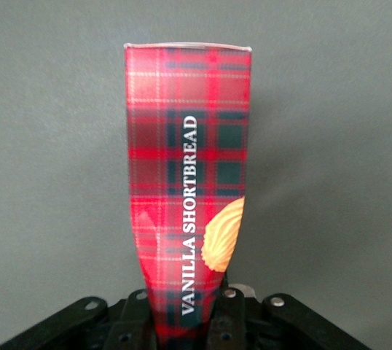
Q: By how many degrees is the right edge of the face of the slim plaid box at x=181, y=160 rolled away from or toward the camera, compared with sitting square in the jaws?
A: 2° away from the camera
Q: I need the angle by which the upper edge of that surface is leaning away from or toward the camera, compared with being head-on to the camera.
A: 6° toward the camera
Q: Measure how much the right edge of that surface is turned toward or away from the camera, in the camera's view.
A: 3° toward the camera
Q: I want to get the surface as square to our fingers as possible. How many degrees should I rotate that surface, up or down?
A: 0°
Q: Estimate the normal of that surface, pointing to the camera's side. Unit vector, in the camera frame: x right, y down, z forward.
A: (-0.01, 0.16, -0.99)
